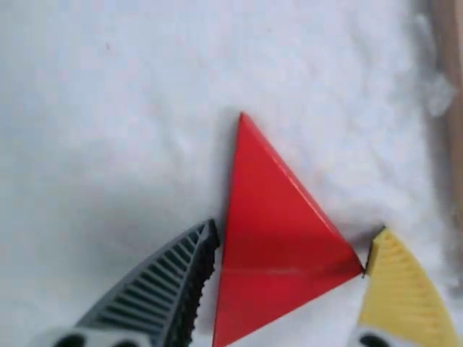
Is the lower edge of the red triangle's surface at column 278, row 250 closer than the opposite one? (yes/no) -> No
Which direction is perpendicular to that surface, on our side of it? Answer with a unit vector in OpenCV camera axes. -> [-0.12, 0.34, -0.93]
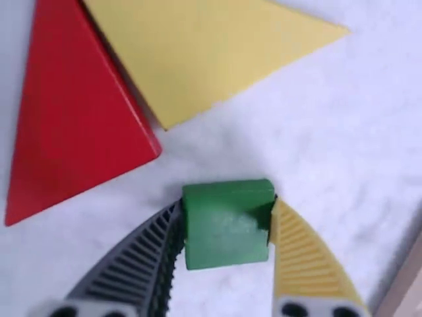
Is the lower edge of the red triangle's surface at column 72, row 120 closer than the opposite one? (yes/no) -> No
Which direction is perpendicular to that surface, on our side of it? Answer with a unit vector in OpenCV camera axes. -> [0.00, 0.35, -0.94]
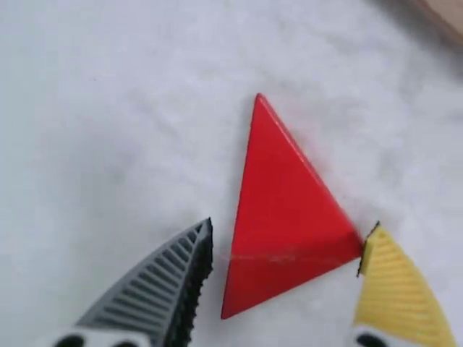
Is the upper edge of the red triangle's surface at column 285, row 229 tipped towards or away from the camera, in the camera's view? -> Towards the camera
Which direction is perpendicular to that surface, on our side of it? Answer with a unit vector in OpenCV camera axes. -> [-0.23, 0.19, -0.95]
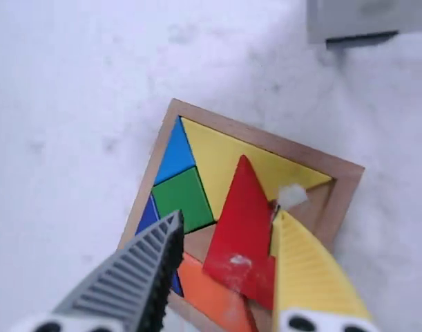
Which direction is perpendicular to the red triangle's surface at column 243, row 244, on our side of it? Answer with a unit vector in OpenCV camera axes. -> [-0.44, -0.09, -0.89]
